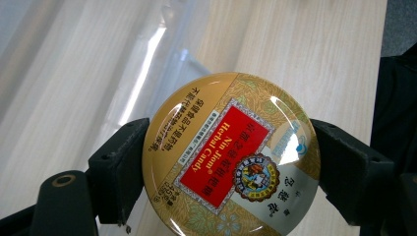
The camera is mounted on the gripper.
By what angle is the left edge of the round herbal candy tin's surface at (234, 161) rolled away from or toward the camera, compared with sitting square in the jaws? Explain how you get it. Normal (right, down, forward): x=0.01, y=-0.08, z=-1.00
Line between the fingertips: x=1.00, y=0.00, z=0.00
Result: 0 degrees
